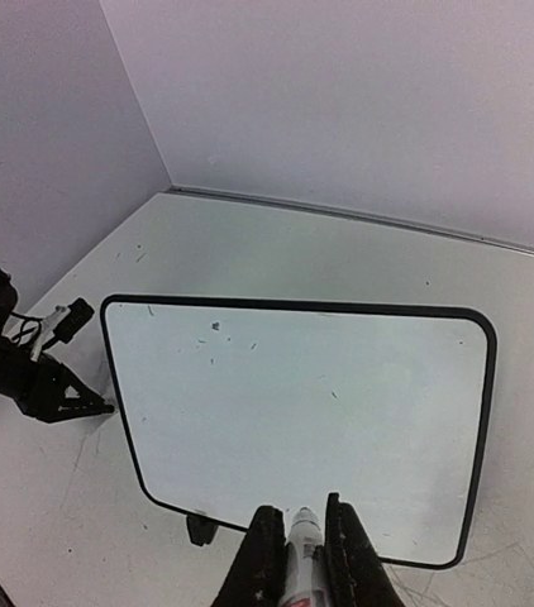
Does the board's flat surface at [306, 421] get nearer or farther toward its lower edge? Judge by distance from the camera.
Farther

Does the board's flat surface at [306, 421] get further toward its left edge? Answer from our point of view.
Yes

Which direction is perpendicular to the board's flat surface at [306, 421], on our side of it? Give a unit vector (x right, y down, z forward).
x=-0.40, y=0.30, z=-0.86

